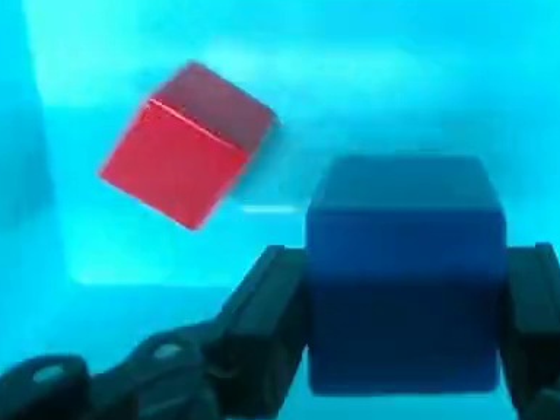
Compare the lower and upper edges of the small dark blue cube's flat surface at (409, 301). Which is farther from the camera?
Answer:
the lower edge
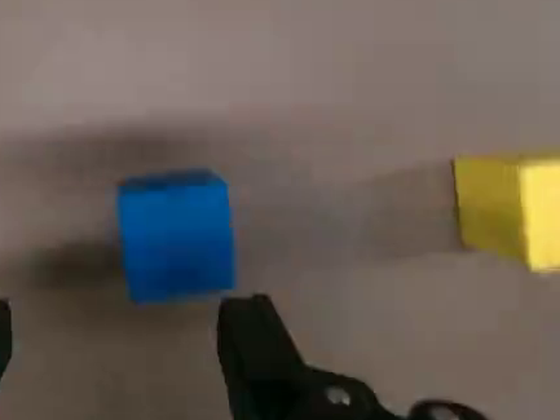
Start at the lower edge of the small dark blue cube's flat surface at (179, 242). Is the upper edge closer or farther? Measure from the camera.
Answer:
closer
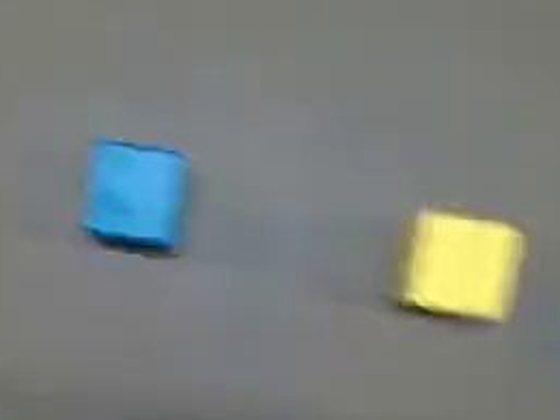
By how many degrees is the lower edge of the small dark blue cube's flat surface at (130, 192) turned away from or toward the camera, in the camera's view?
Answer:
8° toward the camera
